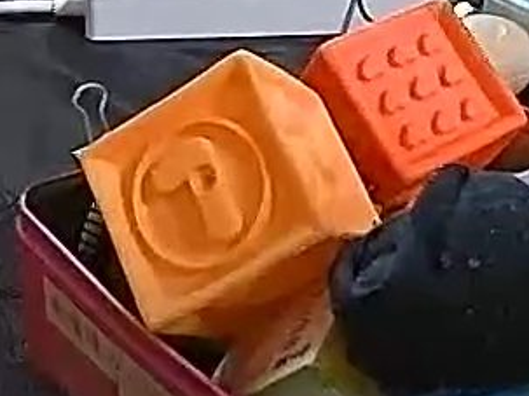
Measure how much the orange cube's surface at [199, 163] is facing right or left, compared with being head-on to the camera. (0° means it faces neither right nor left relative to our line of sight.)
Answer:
27° left.
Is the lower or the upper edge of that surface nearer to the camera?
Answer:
The lower edge.
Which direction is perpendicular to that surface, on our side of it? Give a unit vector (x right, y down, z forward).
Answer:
(-0.39, -0.11, -0.91)
